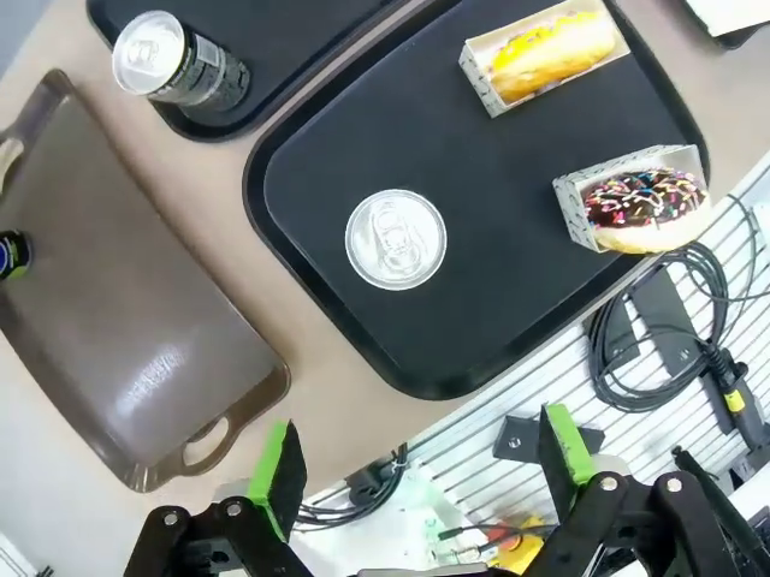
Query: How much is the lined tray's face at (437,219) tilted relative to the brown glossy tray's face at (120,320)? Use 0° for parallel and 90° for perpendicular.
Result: 0°
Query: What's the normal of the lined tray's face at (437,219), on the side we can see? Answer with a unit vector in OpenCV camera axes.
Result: (-0.07, 0.27, -0.96)
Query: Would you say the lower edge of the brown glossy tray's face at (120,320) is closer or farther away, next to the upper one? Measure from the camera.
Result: farther away
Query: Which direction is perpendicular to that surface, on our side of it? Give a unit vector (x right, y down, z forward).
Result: (-0.07, 0.27, -0.96)
